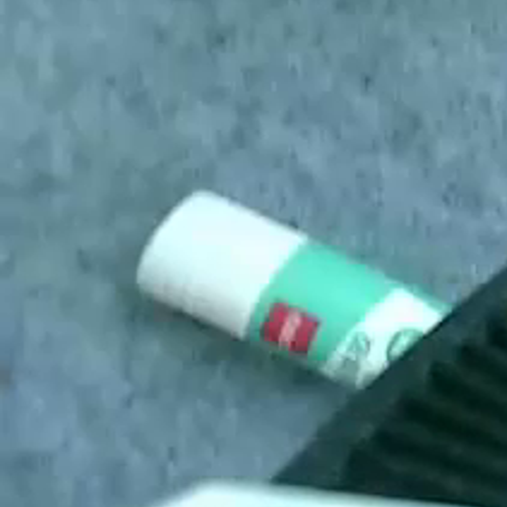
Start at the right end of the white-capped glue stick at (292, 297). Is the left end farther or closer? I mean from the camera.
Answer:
farther
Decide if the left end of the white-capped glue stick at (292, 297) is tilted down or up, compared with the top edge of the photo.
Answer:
up
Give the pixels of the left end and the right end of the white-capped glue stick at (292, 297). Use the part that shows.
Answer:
(151, 235) and (424, 354)
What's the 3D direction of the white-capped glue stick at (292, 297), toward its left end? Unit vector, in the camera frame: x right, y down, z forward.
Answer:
x=-0.84, y=-0.43, z=0.34
